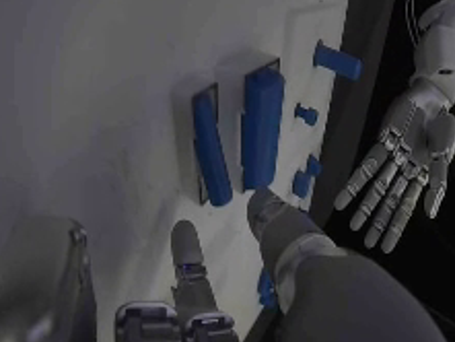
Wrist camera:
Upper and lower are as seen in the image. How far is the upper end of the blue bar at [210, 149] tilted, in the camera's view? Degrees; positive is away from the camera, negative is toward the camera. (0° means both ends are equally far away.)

-16

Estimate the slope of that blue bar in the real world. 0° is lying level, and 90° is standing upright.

17 degrees

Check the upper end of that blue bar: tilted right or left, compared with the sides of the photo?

left

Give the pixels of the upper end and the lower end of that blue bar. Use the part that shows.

[199, 92] and [220, 206]

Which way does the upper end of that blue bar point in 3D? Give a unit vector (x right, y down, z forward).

x=-0.19, y=-0.92, z=-0.33

